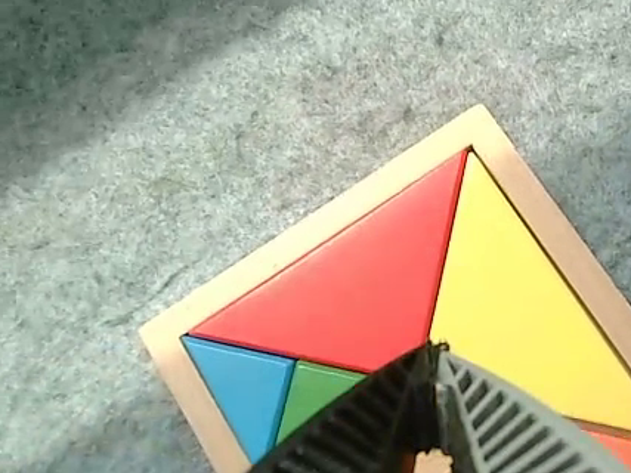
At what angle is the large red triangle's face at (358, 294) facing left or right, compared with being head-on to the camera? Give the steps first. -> Normal (right, down, forward): x=-0.32, y=-0.22, z=-0.92
Result: left by 16 degrees
